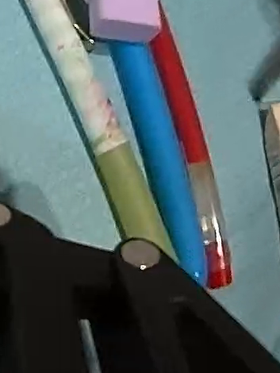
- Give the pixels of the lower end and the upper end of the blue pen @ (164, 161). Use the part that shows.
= (196, 287) and (121, 36)
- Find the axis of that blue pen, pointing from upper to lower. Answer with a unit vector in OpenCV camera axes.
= x=0.31, y=0.95, z=-0.07
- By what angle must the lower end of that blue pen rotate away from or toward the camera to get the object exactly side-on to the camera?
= turn it away from the camera by 6°
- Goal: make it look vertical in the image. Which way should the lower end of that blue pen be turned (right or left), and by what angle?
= turn it left by 17°
